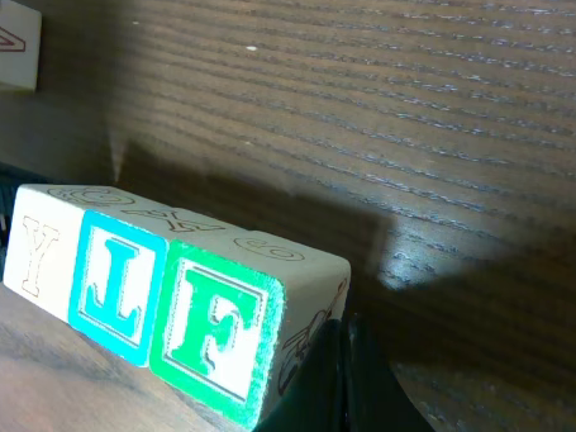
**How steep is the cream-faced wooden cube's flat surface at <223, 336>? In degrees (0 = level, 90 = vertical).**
4°.

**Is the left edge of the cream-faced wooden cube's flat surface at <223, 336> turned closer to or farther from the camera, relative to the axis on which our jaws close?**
Farther.

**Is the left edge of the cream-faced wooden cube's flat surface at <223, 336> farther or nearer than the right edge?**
Farther.

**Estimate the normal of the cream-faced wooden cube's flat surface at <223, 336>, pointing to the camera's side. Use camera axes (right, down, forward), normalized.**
(-0.49, -0.02, -0.87)

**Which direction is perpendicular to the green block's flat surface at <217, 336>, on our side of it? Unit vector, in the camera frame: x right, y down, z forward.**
(-0.49, -0.01, -0.87)

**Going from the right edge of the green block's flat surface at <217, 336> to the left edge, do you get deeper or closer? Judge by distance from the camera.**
Deeper.

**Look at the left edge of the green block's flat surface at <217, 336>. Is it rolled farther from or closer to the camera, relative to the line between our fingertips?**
Farther.

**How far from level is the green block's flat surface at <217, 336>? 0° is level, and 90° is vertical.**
3°.

